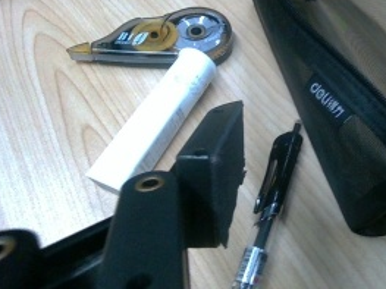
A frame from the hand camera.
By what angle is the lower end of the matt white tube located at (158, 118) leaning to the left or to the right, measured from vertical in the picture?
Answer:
36 degrees to the left
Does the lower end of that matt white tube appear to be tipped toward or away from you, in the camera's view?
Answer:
Toward me
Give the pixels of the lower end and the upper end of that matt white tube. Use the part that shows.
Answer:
(106, 189) and (206, 54)
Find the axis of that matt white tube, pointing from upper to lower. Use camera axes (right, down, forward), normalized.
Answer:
[-0.50, 0.82, -0.29]
